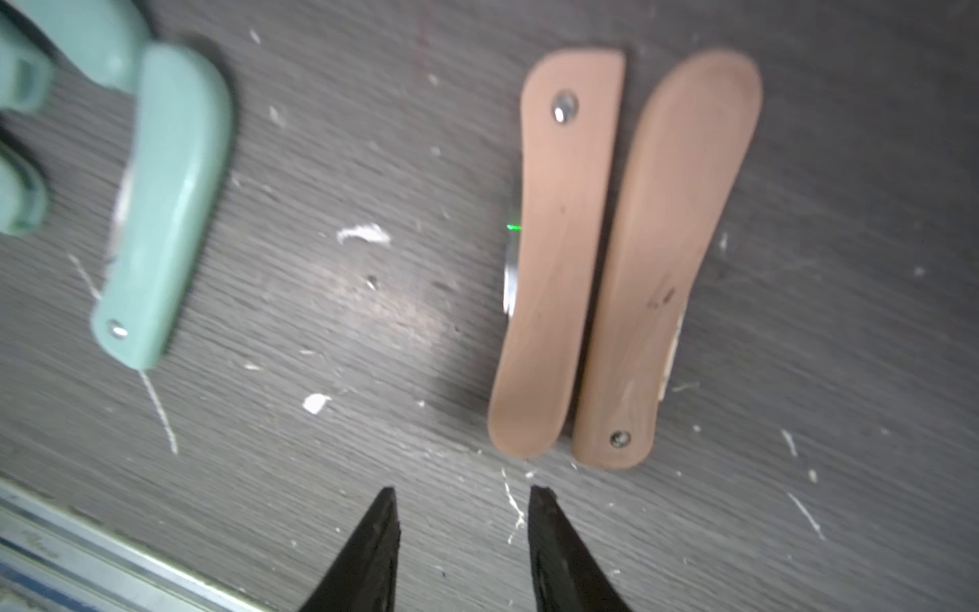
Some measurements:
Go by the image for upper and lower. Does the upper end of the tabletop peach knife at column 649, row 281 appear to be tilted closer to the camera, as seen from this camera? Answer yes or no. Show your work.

Ends: upper column 710, row 50; lower column 599, row 472
Axis, lower to upper (right, down, forward): (0.12, -0.94, -0.32)
Result: yes

